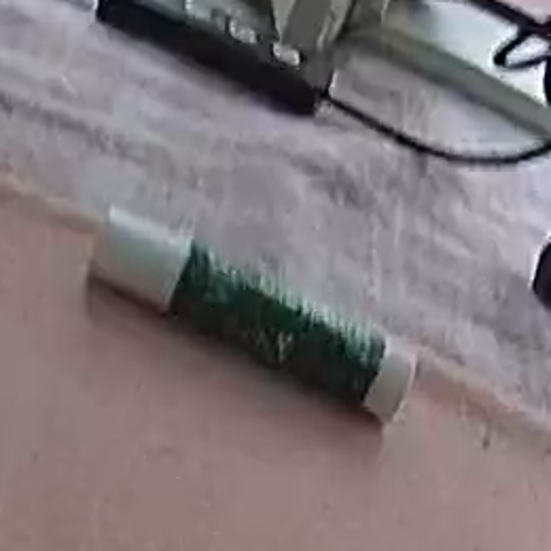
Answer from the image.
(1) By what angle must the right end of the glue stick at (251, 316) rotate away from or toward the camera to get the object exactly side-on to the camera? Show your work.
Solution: Ends: right (401, 400); left (97, 240)
Axis, left to right (right, down, forward): (0.90, 0.43, 0.04)
Result: turn it 2° toward the camera
